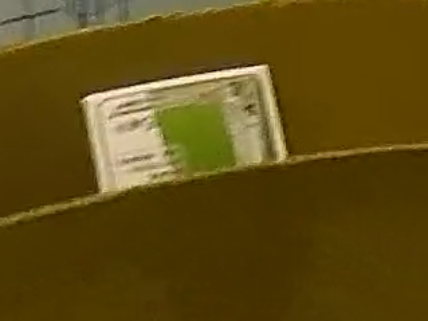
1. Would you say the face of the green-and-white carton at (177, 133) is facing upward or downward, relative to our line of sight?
up
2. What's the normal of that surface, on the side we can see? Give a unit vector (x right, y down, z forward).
x=0.11, y=-0.33, z=-0.94
